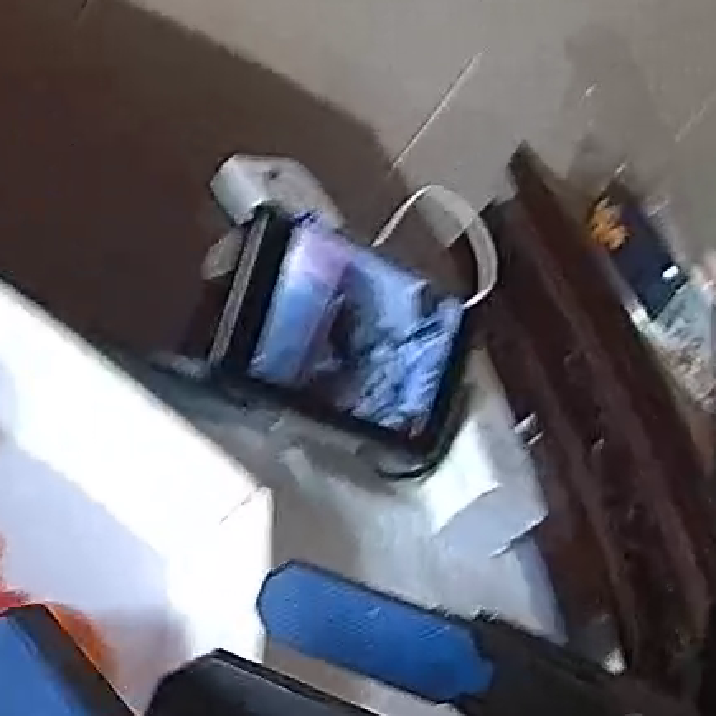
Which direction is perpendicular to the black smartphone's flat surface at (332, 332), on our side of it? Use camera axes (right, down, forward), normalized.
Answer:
x=0.66, y=0.26, z=-0.70
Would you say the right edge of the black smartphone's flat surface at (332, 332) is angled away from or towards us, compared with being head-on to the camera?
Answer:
Away
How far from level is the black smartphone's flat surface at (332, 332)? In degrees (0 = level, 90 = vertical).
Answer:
56°
